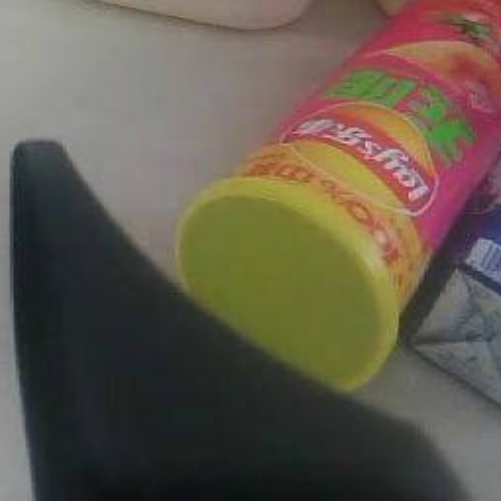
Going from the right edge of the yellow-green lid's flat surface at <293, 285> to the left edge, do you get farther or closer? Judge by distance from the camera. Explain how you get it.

Normal (right, down, forward): x=-0.44, y=0.53, z=-0.72
Result: Farther

